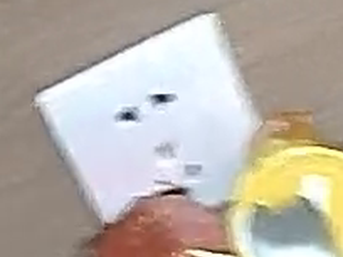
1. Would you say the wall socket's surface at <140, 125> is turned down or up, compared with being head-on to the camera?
Down.
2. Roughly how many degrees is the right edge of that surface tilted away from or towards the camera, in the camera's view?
3 degrees towards the camera.
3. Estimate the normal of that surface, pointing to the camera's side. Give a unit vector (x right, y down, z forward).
x=-0.03, y=0.37, z=-0.93
